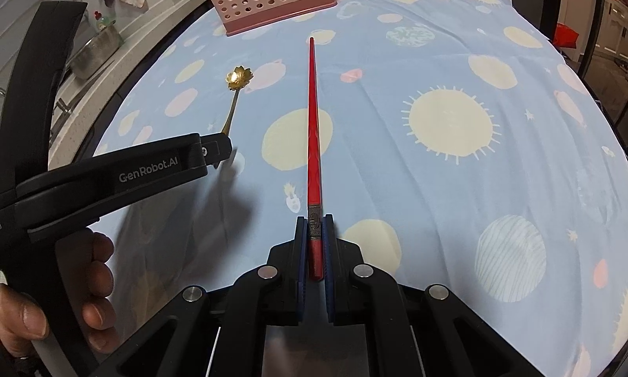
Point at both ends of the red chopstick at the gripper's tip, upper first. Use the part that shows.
(311, 37) and (316, 280)
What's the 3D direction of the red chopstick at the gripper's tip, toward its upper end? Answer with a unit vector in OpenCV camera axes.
[-0.02, -0.86, 0.51]
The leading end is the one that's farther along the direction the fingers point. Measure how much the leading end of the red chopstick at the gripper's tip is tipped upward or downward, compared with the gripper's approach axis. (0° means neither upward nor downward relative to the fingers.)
39 degrees upward
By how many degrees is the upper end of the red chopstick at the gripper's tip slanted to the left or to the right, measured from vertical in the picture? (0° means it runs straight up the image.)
1 degree to the left
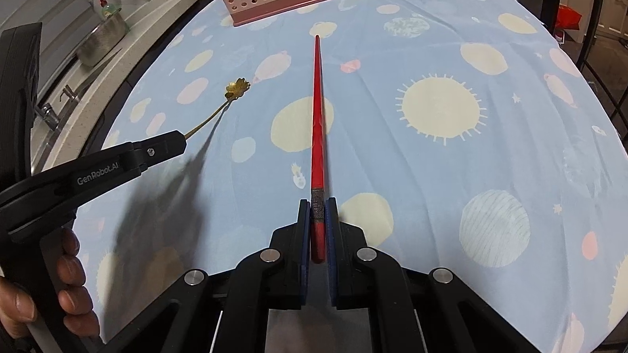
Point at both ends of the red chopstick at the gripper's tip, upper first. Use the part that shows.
(317, 35) and (318, 262)
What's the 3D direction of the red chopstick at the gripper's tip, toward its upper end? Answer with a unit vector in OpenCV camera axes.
[0.01, -0.81, 0.58]
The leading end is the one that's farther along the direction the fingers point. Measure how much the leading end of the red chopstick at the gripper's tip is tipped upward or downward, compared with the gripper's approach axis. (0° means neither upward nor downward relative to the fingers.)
33 degrees upward
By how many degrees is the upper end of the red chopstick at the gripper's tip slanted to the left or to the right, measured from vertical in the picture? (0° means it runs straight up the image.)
0 degrees
